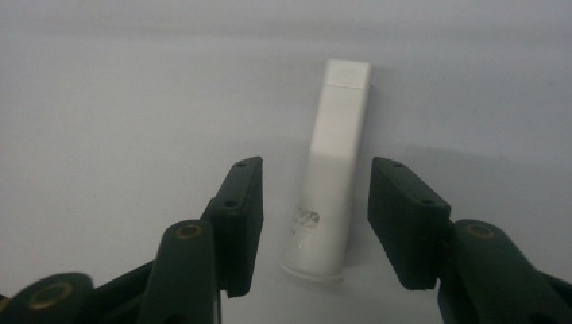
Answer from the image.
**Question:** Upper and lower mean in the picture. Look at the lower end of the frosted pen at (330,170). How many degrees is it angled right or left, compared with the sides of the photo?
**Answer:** 10° left

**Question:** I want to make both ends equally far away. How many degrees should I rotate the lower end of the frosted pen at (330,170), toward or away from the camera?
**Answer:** turn it 6° away from the camera

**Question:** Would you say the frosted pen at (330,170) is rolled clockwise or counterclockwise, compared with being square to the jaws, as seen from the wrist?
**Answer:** clockwise

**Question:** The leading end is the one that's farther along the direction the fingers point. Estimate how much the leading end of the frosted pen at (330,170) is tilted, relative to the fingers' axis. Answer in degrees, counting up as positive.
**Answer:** 66

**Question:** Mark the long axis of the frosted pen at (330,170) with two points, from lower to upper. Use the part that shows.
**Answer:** (311,279) and (349,61)

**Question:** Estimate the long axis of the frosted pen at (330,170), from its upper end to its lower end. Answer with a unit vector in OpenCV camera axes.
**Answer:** [-0.19, 0.98, -0.10]

